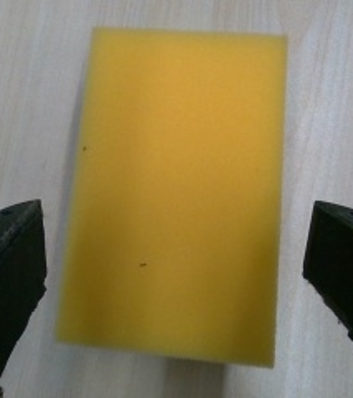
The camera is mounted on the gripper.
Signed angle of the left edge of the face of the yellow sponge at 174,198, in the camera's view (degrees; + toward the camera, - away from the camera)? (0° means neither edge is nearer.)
2
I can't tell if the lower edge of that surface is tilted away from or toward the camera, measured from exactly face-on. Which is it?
Toward.
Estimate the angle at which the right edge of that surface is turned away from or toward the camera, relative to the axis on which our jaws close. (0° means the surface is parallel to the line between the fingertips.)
Toward by 3°.
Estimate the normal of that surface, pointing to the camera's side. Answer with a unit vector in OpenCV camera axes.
x=0.03, y=-0.15, z=-0.99
